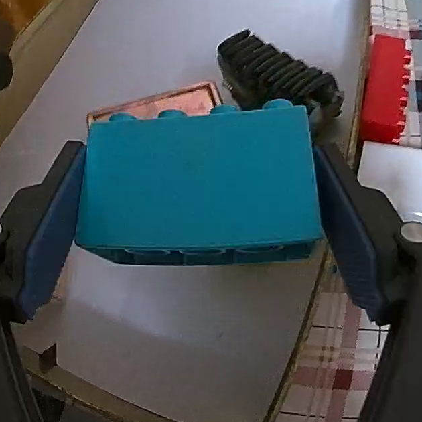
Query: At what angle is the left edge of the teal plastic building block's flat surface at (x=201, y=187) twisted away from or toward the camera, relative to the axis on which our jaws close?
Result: Away from the camera by 10°.
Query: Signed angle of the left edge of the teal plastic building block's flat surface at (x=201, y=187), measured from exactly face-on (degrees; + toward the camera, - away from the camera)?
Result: -10
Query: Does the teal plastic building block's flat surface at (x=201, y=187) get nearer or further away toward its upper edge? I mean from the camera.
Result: Further away.
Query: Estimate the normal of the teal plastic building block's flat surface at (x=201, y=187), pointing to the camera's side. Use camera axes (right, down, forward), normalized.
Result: (-0.14, -0.23, -0.96)
